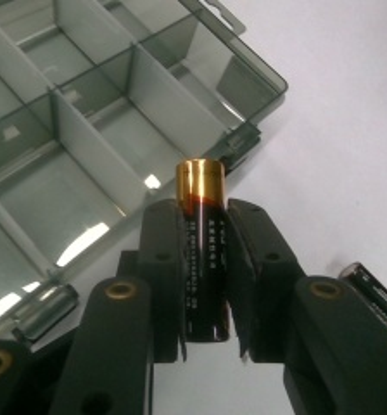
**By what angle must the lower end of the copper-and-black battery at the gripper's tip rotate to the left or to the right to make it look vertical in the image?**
turn it 1° to the left

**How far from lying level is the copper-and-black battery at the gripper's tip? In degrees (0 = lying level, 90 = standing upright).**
6°

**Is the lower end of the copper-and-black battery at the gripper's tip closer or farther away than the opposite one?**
closer

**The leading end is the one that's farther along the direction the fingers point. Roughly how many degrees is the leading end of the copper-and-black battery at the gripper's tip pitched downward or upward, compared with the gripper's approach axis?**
57° upward

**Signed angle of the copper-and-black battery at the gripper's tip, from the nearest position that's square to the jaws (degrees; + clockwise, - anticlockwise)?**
0

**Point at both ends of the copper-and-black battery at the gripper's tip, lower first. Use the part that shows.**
[206, 341] and [202, 159]

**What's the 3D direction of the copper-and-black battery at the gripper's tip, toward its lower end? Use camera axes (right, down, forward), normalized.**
(0.02, 0.97, -0.26)

